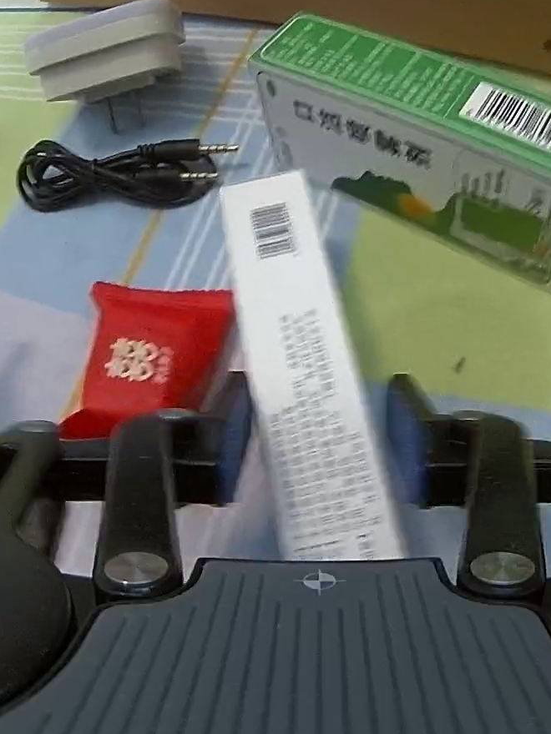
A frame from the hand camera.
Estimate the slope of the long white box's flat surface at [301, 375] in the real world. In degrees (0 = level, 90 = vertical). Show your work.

Normal (right, down, forward): (-0.18, -0.36, -0.91)
Up: (-0.18, -0.35, -0.92)
Result: 1 degree

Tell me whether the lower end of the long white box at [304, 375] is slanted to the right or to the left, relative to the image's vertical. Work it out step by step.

Ends: lower [349, 570]; upper [262, 177]
Result: to the right

